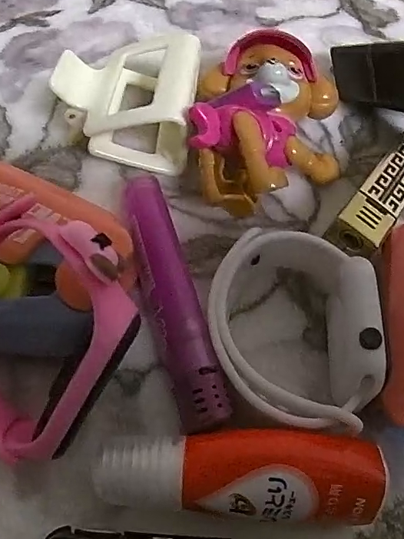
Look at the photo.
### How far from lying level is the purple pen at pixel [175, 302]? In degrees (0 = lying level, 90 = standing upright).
0 degrees

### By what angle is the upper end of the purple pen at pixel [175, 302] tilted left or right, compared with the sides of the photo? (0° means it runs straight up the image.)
left by 17 degrees

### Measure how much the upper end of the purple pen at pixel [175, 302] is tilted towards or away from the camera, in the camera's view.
away by 24 degrees

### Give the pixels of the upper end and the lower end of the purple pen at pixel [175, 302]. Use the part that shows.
[136, 176] and [213, 429]

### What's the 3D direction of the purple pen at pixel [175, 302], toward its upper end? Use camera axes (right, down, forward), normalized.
[-0.28, -0.86, 0.43]

